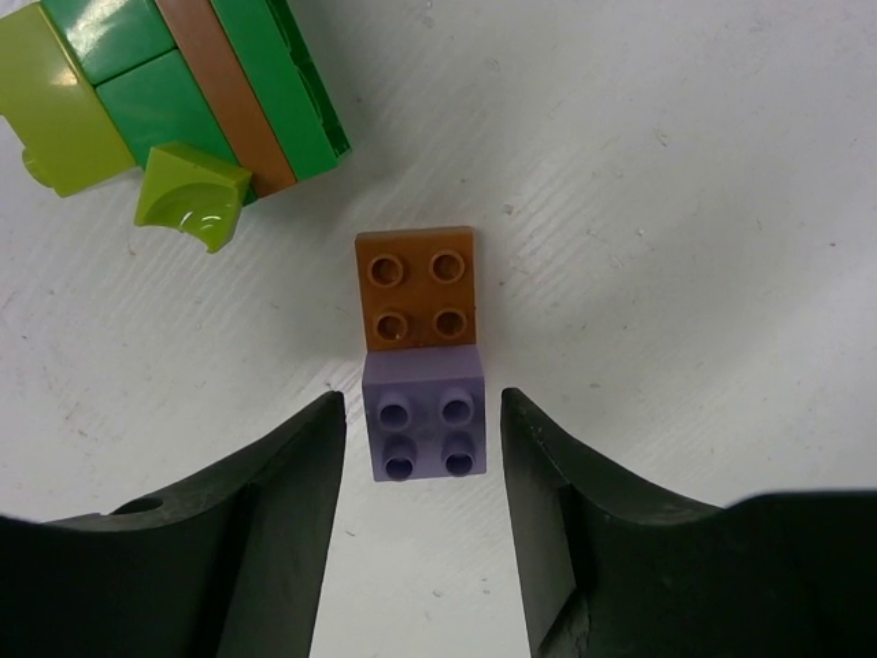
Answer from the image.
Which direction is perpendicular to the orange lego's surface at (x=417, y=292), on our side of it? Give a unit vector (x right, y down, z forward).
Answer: x=0.01, y=0.26, z=-0.96
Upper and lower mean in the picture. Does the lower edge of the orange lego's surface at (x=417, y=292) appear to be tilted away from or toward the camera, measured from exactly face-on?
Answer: away
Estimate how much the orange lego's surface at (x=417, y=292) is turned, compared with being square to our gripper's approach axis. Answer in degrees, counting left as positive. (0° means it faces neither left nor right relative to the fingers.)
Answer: -1
